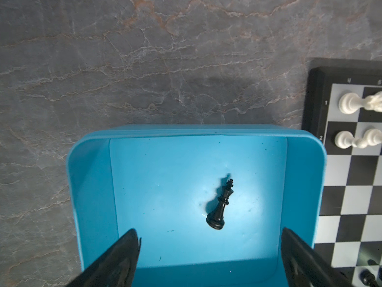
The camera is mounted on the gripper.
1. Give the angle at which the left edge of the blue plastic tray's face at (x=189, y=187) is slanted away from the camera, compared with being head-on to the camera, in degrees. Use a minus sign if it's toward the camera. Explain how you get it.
Normal (right, down, forward): x=-0.04, y=0.19, z=-0.98
Result: 3
